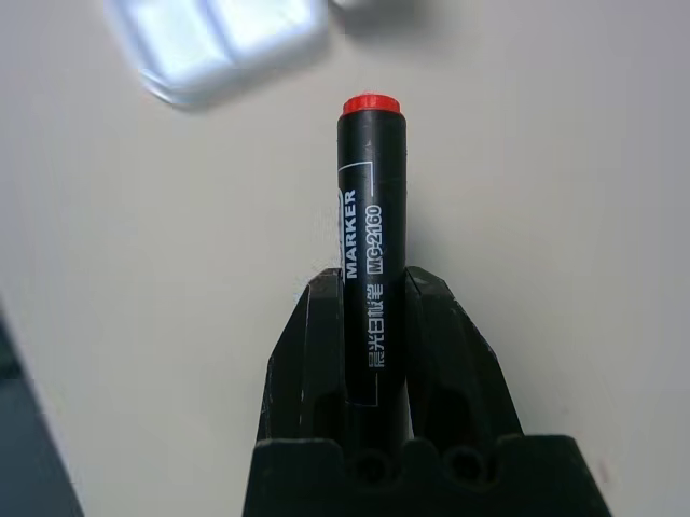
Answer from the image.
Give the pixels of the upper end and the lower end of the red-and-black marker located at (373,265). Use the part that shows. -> (369,94) and (375,439)
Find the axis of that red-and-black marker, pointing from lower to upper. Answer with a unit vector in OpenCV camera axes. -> (-0.02, -1.00, 0.03)
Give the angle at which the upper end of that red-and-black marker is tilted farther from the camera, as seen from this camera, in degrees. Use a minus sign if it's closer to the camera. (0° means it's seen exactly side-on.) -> 1
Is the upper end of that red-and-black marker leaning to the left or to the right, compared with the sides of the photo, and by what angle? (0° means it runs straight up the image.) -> left by 1°
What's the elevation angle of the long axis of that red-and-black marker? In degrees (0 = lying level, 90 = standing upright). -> 4°
